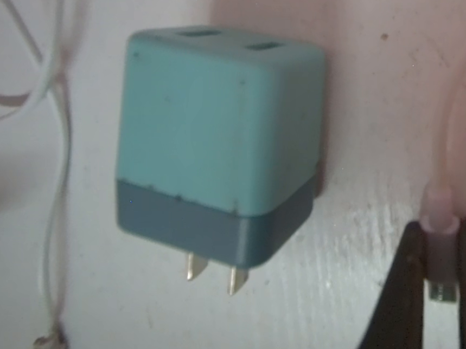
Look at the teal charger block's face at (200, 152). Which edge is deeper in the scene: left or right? the left edge
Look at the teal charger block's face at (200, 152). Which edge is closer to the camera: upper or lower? the upper edge
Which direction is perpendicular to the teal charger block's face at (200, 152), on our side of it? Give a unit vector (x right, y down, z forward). [-0.62, 0.36, -0.69]
